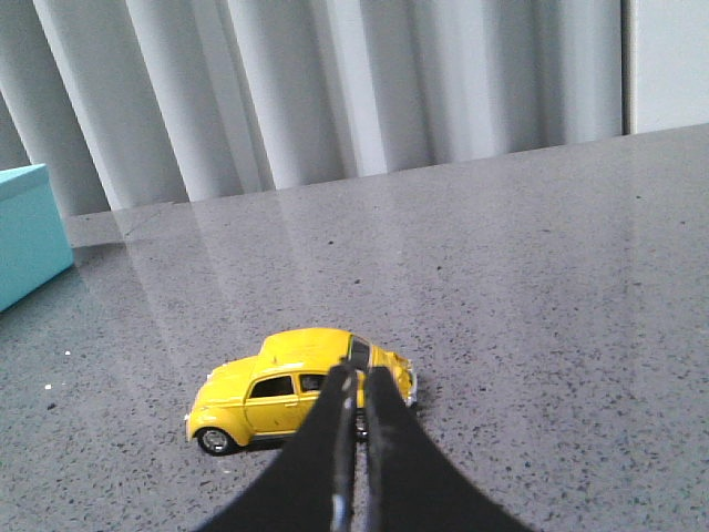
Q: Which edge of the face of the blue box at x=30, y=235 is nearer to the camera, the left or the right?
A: The left edge
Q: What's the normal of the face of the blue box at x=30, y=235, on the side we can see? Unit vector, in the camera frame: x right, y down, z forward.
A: [0.97, 0.01, -0.26]
